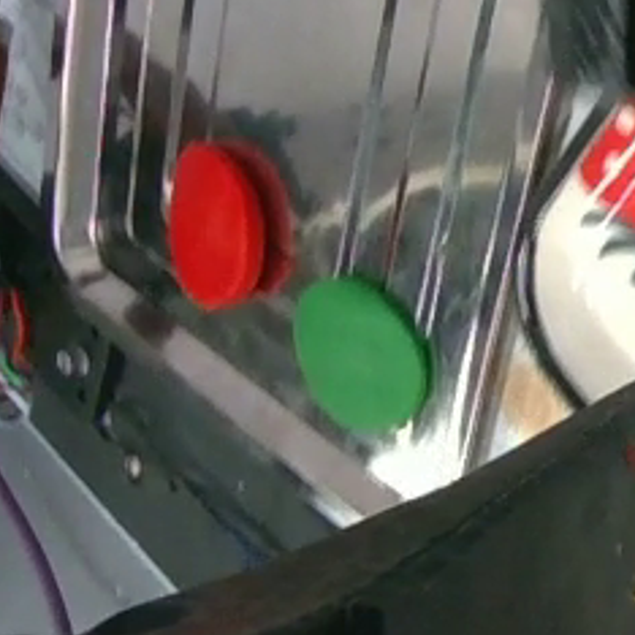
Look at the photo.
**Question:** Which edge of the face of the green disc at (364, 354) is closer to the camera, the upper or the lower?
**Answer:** the upper edge

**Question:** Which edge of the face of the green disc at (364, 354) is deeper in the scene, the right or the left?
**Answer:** the left edge

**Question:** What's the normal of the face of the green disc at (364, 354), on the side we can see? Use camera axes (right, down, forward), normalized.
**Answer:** x=-0.76, y=0.23, z=-0.60

